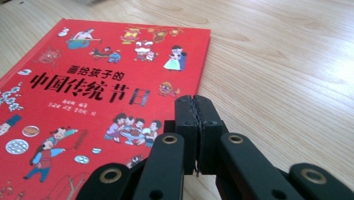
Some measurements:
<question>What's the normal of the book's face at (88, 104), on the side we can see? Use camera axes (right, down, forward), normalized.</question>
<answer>x=-0.08, y=-0.56, z=-0.82</answer>
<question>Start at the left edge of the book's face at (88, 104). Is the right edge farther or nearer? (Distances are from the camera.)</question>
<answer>nearer</answer>
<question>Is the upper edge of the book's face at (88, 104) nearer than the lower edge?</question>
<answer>no</answer>
